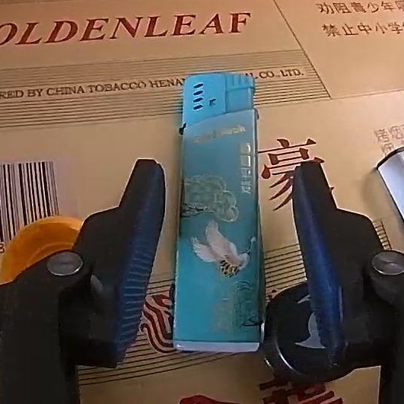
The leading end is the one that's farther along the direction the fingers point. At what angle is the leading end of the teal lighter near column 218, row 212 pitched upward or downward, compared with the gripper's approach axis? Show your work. Ends: upper column 217, row 72; lower column 219, row 351
Axis, lower to upper (right, down, forward): x=0.01, y=-0.94, z=0.33
Fingers: x=0.05, y=-0.55, z=0.83
Result: up by 37 degrees
